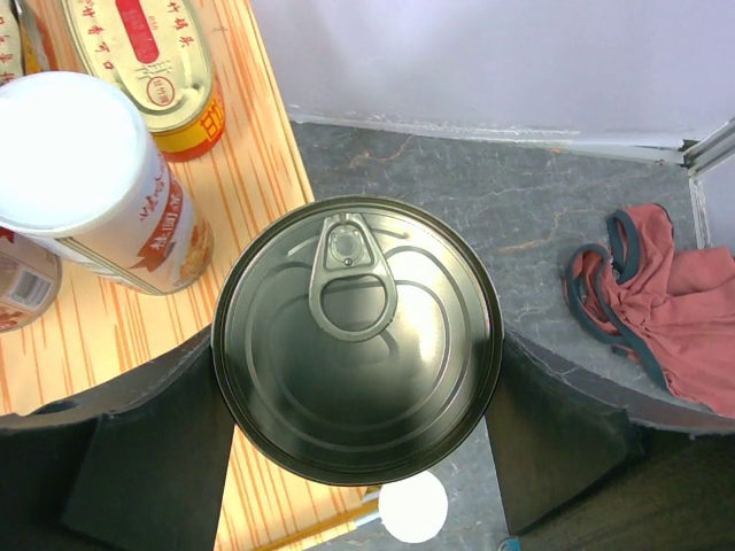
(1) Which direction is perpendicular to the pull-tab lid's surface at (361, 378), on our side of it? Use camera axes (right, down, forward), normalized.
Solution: x=0.05, y=-0.08, z=-1.00
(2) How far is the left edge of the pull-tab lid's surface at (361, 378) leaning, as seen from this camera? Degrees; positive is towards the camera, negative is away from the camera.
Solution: 2
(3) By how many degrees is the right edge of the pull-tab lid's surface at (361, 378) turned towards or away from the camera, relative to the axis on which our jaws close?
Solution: 2° away from the camera.
